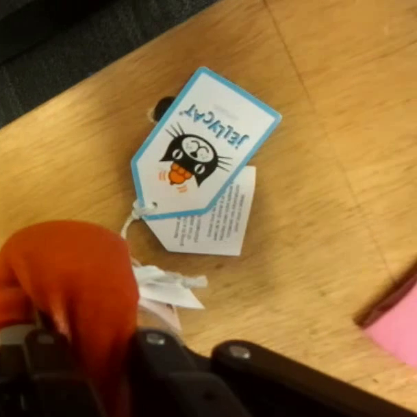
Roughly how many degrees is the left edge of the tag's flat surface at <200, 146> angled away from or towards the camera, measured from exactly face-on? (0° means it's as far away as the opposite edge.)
12 degrees towards
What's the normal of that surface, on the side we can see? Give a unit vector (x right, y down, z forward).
x=0.22, y=0.13, z=-0.97
